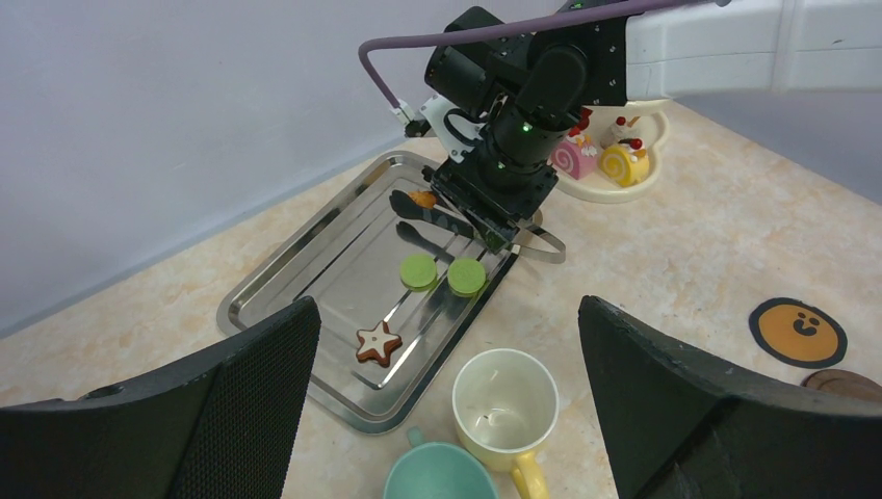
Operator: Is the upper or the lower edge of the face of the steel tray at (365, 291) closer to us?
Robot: Lower
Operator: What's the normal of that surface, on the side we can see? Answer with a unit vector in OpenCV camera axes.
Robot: (-0.05, -0.63, -0.78)
